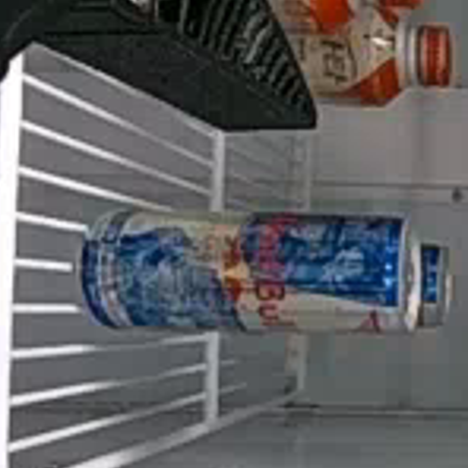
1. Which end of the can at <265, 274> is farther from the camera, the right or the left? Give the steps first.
Ends: right <420, 280>; left <81, 266>
Axis, left to right (right, down, forward): [0.92, 0.03, -0.39]
Result: left
